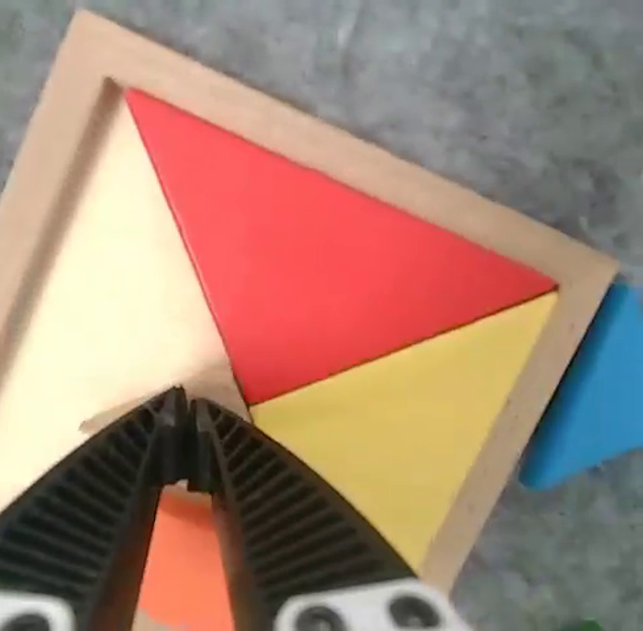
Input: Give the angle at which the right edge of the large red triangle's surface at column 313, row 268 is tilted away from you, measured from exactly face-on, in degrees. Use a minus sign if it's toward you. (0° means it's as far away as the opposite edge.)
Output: 10
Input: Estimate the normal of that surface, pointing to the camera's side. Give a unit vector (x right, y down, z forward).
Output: x=0.19, y=0.12, z=-0.97
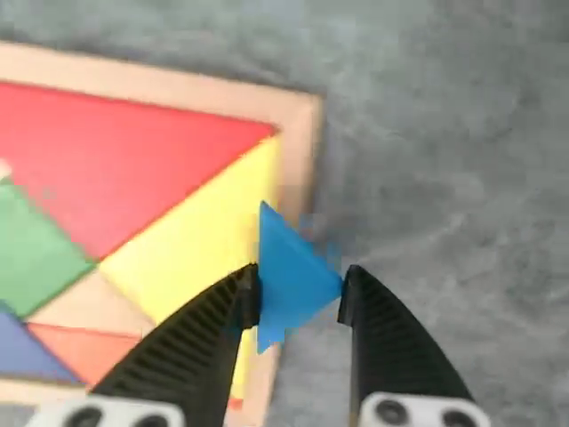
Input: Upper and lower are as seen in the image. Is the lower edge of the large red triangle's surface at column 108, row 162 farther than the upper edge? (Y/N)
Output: Y
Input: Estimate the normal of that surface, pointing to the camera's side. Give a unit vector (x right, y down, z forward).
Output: x=0.00, y=0.32, z=-0.95
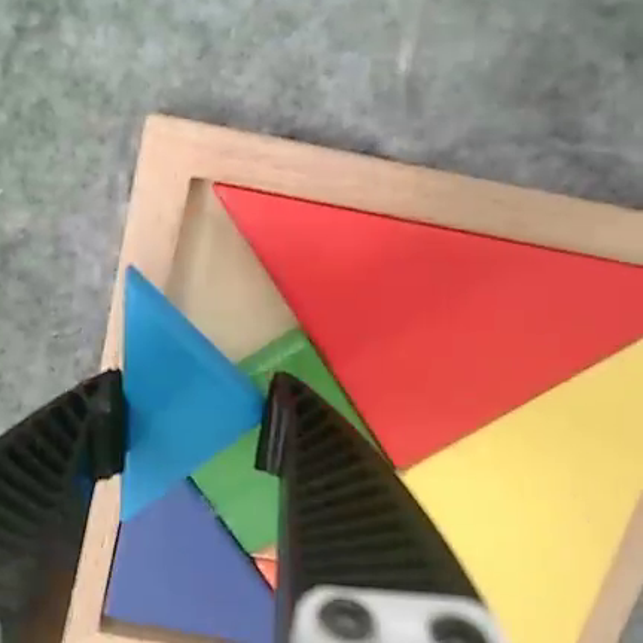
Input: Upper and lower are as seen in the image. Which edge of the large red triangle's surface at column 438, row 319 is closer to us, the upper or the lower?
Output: Upper
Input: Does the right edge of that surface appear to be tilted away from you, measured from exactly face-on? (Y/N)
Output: Y
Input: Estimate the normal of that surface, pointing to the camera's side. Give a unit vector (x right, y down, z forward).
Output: x=0.15, y=0.28, z=-0.95
